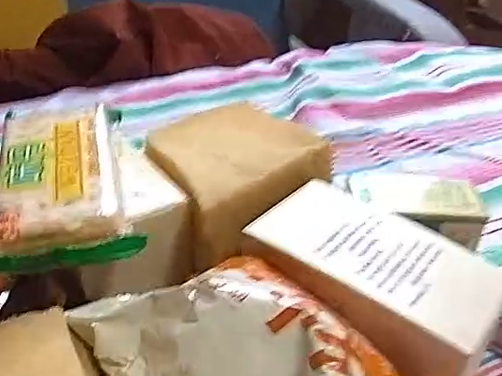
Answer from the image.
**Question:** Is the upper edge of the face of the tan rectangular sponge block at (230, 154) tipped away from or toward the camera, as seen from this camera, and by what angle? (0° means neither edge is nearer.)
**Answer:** Away from the camera by 61 degrees

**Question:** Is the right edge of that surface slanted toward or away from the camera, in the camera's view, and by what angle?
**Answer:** Toward the camera by 5 degrees

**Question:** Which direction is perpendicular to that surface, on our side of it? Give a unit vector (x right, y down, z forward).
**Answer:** x=-0.01, y=-0.85, z=-0.53

